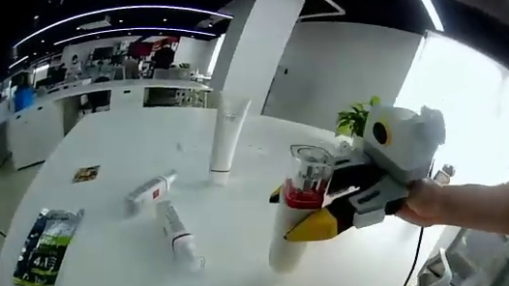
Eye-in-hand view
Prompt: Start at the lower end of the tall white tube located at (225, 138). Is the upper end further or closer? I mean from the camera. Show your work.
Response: Ends: upper (236, 94); lower (216, 184)
Axis, lower to upper (right, down, forward): x=0.25, y=-0.93, z=-0.27
Result: closer

